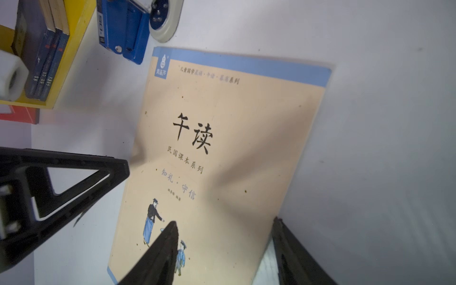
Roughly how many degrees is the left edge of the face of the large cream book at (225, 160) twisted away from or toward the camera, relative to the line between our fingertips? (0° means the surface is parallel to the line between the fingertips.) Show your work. Normal (right, down, forward): (-0.51, 0.02, -0.86)
Line between the fingertips: (1.00, 0.01, 0.02)
Result: Away by 32°.
